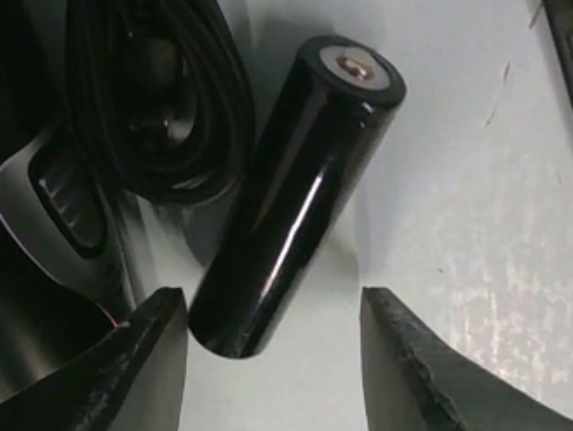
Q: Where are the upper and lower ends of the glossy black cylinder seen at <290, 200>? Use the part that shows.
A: <366, 46> and <214, 353>
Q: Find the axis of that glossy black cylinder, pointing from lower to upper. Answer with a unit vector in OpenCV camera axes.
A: x=0.37, y=-0.74, z=-0.56
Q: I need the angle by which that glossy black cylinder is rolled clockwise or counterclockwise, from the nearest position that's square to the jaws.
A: CW by 22 degrees
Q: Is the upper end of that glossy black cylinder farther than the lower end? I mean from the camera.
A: no
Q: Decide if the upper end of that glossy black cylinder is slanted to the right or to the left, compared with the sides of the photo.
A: right
